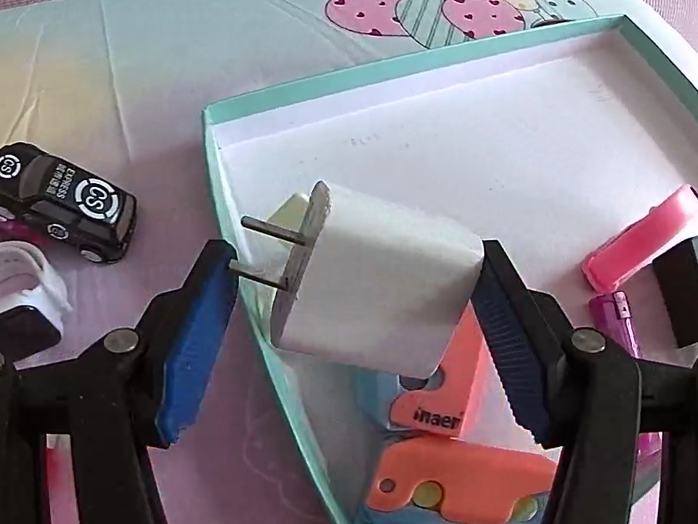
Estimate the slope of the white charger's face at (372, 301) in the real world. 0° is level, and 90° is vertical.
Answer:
50 deg
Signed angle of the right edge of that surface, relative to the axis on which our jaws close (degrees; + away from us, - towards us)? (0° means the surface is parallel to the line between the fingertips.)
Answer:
2
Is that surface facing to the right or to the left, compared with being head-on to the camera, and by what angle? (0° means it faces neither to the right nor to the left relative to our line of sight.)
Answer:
6 deg to the right
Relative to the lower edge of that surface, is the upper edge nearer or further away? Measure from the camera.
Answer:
nearer
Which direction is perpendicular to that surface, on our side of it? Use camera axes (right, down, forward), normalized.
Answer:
[0.04, 0.44, -0.90]
